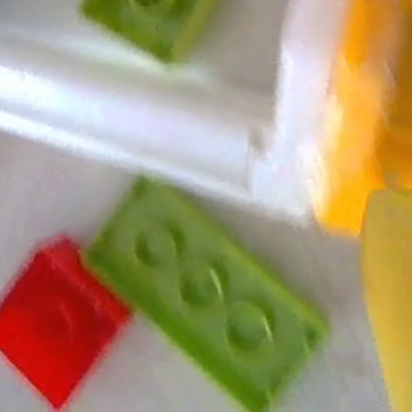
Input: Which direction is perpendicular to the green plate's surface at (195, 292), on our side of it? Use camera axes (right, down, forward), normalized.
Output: x=-0.19, y=0.12, z=-0.97
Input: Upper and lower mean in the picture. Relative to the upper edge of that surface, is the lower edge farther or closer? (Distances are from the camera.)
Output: Farther.
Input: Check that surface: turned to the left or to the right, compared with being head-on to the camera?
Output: Left.
